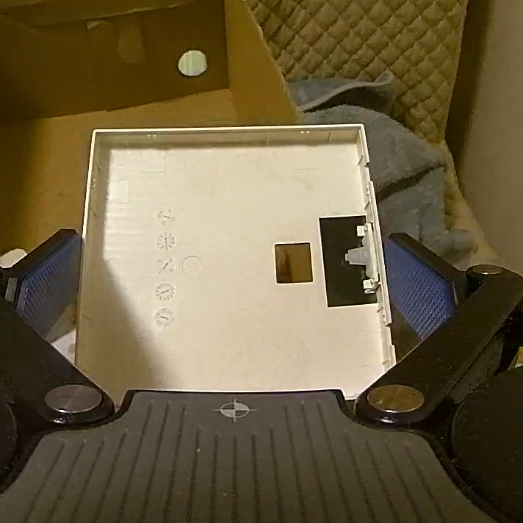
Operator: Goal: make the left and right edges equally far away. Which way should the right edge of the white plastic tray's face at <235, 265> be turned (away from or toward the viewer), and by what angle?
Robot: Turn it toward the viewer by 2°.
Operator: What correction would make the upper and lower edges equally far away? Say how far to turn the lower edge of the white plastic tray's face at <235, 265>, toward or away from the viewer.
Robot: Turn it away from the viewer by 16°.
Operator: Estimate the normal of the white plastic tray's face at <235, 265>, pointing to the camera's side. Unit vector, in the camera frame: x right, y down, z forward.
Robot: [0.08, -0.28, -0.96]
